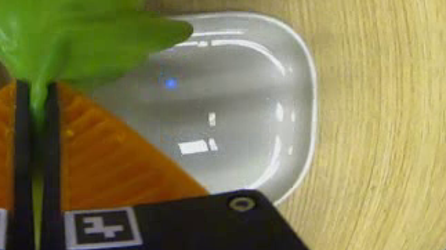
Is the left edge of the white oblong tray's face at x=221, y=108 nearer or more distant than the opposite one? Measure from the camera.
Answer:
nearer
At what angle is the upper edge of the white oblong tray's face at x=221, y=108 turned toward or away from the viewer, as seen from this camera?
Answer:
9° toward
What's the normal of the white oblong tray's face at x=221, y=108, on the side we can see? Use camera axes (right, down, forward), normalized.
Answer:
(0.17, 0.19, -0.97)
